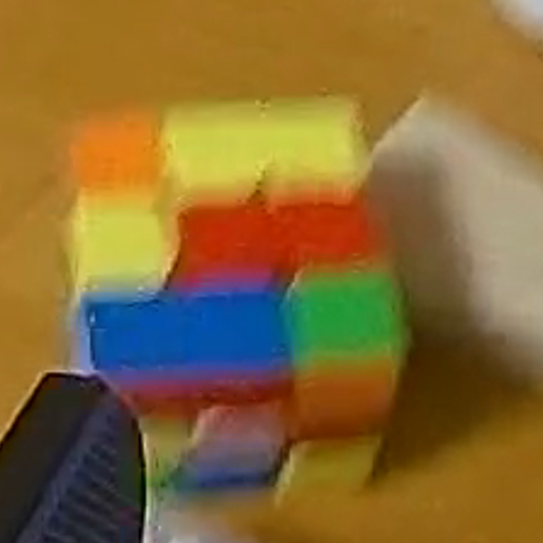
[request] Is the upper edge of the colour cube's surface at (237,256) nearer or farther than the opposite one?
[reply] Farther
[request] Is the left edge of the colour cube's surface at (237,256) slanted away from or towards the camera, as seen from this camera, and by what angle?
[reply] 4° towards
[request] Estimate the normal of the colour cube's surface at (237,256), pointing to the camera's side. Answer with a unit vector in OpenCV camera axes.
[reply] [0.08, -0.51, -0.86]
